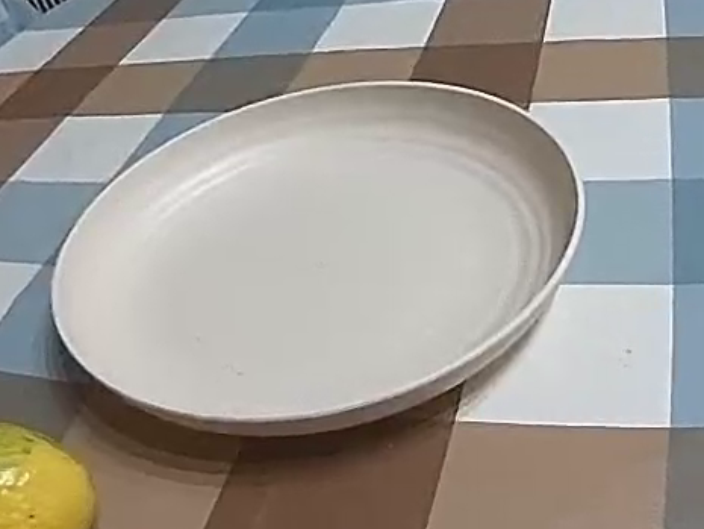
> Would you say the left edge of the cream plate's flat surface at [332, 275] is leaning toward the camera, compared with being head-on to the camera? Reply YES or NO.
NO
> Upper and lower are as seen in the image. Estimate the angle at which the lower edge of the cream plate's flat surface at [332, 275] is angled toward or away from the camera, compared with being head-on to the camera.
toward by 50 deg
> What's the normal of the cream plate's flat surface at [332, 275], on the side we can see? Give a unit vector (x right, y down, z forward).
[-0.19, -0.76, -0.62]
